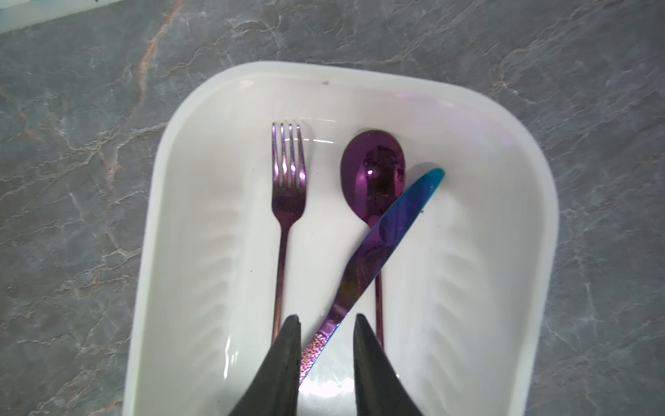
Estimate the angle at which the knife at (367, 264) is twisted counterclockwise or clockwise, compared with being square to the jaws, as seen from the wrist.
clockwise by 34°
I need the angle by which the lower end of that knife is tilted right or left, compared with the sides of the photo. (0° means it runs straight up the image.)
left by 33°
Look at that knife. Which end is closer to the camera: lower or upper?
the upper end
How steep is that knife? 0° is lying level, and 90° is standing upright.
3°
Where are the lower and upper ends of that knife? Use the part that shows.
(294, 376) and (433, 164)
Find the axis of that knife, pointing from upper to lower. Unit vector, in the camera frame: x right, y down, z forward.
[-0.54, 0.83, 0.14]
